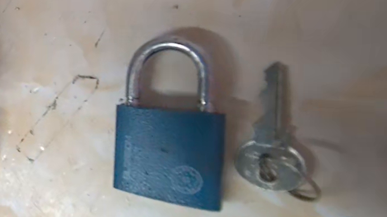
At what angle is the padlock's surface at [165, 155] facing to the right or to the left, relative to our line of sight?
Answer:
Left by 16°.
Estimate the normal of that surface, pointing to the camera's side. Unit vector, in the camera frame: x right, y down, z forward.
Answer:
[-0.22, 0.01, -0.98]
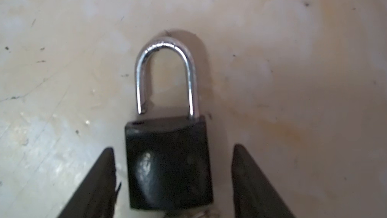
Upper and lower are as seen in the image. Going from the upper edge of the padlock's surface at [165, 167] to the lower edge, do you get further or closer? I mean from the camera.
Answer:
Further.
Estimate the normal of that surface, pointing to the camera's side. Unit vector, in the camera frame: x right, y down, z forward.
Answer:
[-0.03, 0.24, -0.97]
